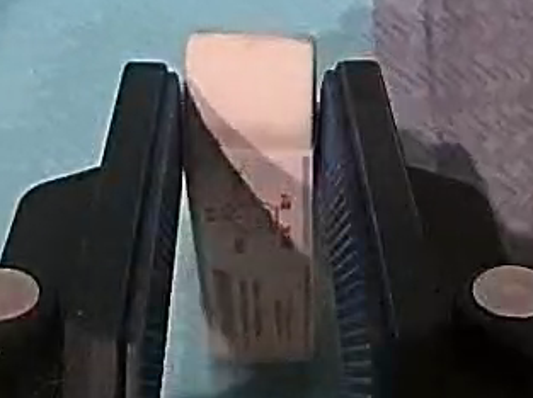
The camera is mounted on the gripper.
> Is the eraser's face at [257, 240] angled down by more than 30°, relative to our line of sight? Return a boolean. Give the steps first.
Normal (right, down, forward): [0.01, 0.64, -0.77]
Result: True
